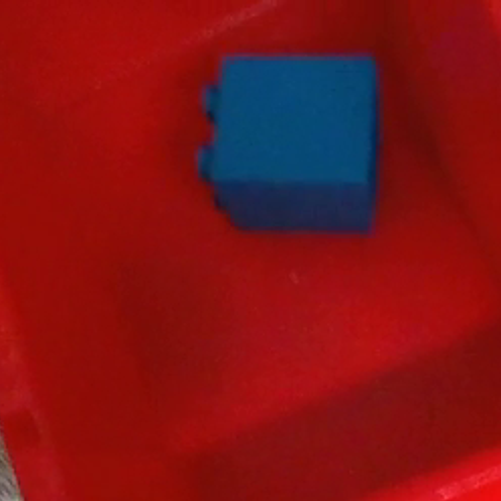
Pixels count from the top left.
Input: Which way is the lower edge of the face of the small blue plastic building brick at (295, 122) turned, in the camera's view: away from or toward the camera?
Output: Toward.
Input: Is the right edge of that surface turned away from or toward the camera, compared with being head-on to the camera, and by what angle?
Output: 9 degrees toward.
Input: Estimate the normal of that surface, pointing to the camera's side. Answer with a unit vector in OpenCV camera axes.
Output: x=-0.19, y=-0.33, z=-0.93
